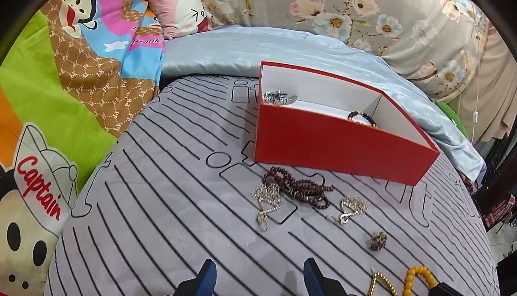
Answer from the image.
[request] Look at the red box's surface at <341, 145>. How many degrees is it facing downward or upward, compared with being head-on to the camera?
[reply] 40° downward
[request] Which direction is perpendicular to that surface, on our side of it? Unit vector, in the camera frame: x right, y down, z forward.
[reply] [-0.02, 0.63, -0.77]
